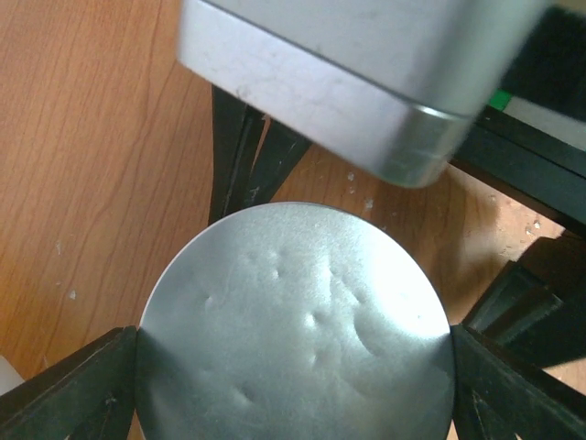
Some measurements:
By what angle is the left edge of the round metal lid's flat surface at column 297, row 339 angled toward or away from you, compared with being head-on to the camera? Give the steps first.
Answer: Normal (right, down, forward): [-0.05, -0.24, -0.97]
Result: 2° away from me.
